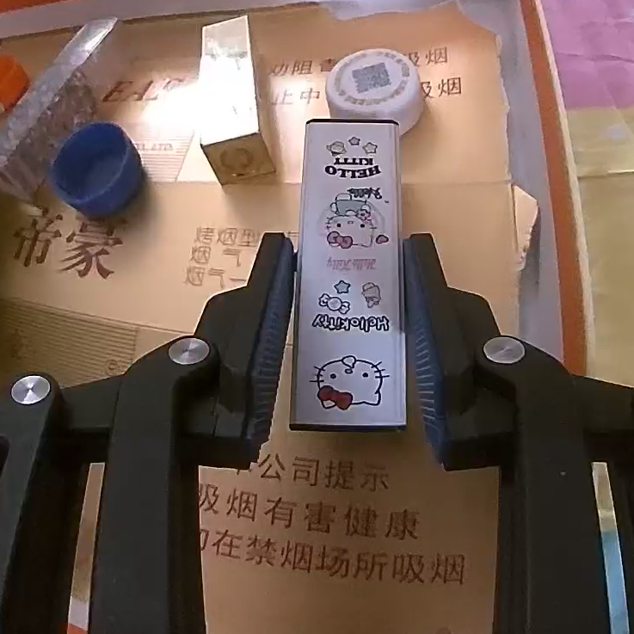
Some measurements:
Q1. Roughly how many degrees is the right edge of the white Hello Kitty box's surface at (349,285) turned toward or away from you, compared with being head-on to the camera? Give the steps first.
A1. Normal (right, down, forward): [-0.08, -0.22, -0.97]
Result: Toward by 1 deg.

